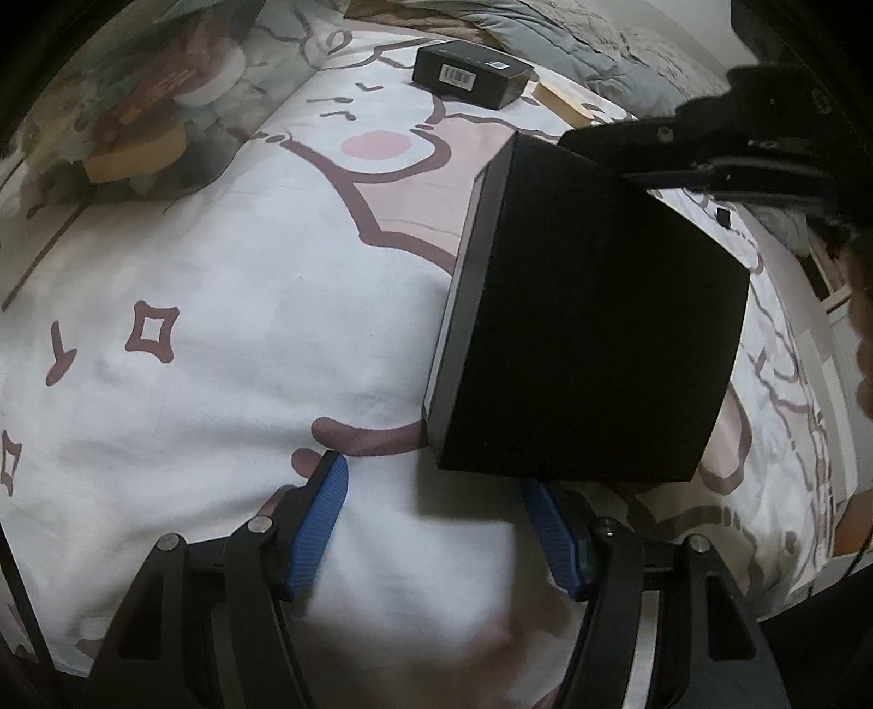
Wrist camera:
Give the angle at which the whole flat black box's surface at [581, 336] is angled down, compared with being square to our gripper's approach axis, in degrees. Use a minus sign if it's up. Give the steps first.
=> Normal (right, down, forward): [0.10, 0.23, -0.97]
Fingers: [-0.02, -0.21, 0.98]
Result: 1
